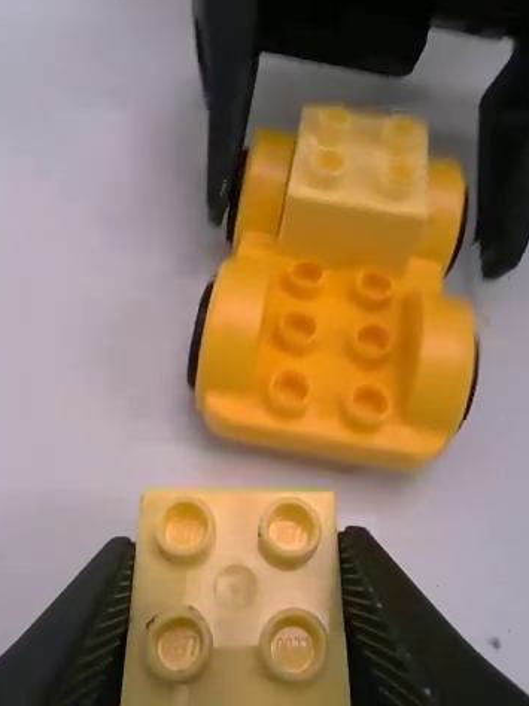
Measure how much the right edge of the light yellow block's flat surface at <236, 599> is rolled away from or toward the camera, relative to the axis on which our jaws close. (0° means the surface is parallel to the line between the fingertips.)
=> 1 deg away
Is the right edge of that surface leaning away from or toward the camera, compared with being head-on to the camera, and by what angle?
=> 1 deg away
